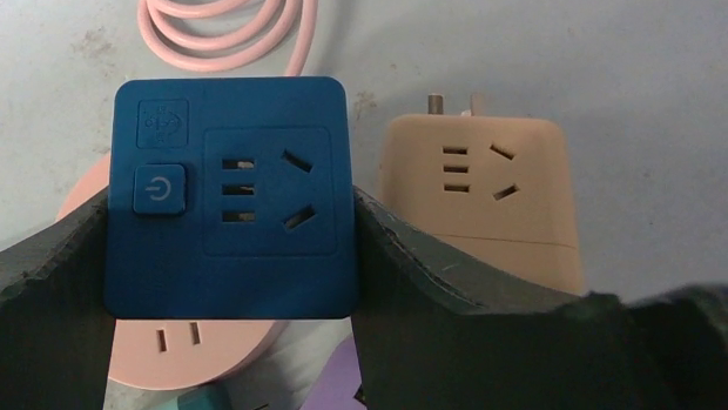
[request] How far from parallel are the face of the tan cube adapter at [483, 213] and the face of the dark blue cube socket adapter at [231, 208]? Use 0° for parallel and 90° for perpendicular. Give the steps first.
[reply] Normal (right, down, forward): (0.08, -0.29, -0.95)
Other normal: (0.19, -0.17, -0.97)
Result: 9 deg
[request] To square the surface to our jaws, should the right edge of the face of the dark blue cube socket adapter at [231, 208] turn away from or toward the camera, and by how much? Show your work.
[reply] Normal (right, down, forward): (0.19, -0.17, -0.97)
Line between the fingertips: (0.97, -0.02, 0.23)
Result: turn it 2 deg away from the camera
